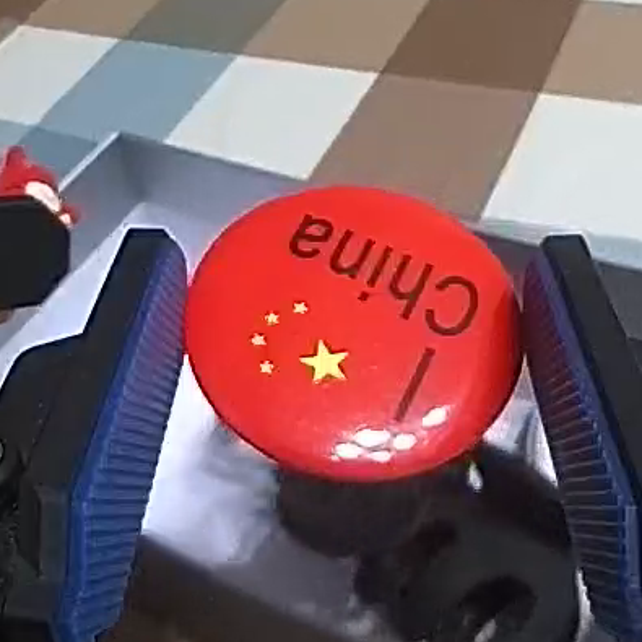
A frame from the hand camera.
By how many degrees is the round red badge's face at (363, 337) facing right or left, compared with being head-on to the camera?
5° right
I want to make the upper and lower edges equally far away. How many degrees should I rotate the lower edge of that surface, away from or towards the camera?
Turn it 27° away from the camera
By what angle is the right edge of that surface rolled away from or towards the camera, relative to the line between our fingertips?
4° away
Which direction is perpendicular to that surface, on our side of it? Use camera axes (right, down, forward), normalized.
[0.04, -0.46, -0.89]
